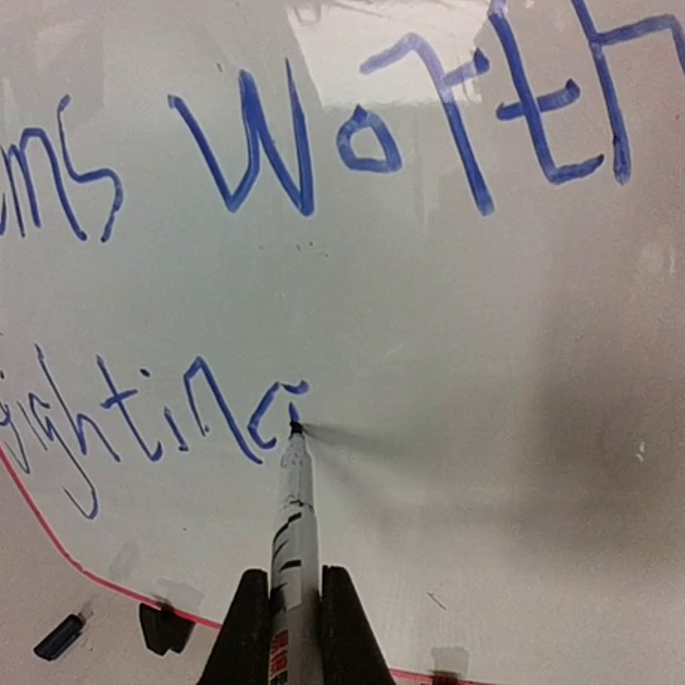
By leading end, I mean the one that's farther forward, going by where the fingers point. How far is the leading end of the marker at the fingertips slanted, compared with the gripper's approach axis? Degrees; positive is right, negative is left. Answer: 0
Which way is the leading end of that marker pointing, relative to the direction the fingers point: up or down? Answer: down
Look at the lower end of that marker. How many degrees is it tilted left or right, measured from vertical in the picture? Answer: 0 degrees
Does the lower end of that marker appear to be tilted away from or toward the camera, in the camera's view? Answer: toward the camera
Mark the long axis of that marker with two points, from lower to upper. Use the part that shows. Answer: <295, 684> and <296, 421>
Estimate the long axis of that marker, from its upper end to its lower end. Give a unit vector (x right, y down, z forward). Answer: [0.08, 0.29, -0.95]
